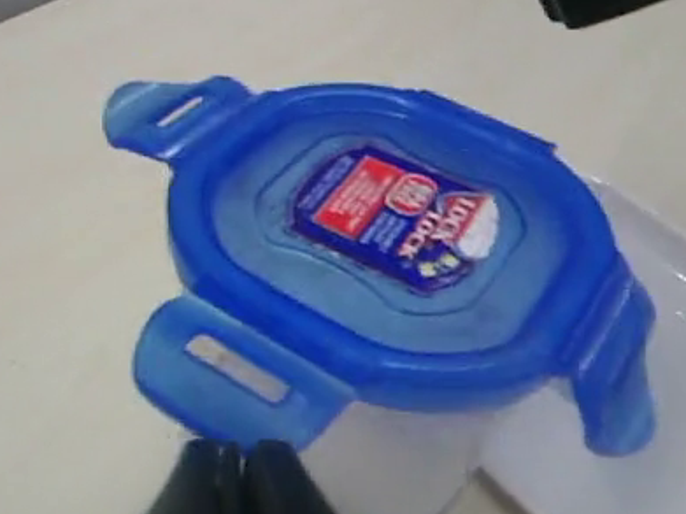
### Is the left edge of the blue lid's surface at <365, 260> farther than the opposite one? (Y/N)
N

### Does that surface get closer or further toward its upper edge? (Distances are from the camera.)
Further

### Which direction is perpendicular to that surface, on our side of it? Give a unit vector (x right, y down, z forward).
(0.14, -0.71, -0.69)

